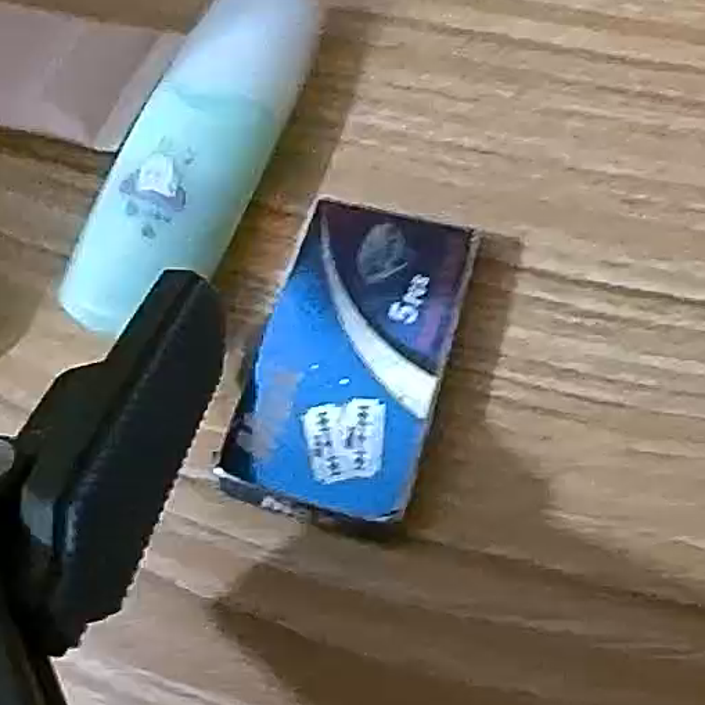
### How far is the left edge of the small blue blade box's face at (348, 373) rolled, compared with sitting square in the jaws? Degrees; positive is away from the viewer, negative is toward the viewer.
0

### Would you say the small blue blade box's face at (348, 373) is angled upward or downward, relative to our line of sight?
Upward.

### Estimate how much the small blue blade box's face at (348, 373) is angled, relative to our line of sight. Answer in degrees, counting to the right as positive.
-8

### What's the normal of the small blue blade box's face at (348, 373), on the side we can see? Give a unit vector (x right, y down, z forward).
[-0.12, -0.34, -0.93]

